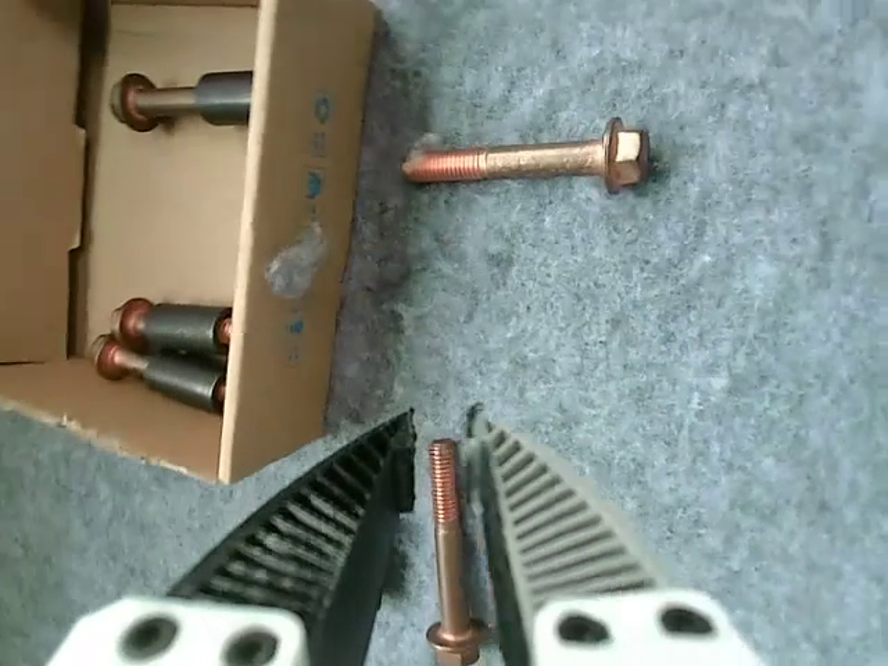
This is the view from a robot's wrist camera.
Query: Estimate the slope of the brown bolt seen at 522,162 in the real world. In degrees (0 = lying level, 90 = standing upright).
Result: 6°.
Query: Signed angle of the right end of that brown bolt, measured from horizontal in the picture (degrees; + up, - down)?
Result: 3
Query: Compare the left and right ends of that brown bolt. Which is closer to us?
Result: Right.
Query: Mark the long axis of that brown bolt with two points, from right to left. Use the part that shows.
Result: 649,155 and 402,168
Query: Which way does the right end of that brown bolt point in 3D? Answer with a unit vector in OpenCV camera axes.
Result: (0.87, 0.09, -0.49)
